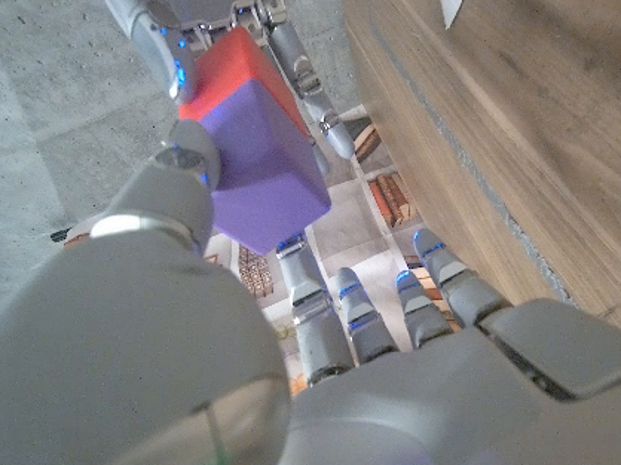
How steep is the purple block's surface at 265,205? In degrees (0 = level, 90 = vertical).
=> 87°.
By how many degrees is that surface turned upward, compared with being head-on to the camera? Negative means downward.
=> -38
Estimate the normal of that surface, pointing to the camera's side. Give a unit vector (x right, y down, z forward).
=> x=0.13, y=0.67, z=-0.73
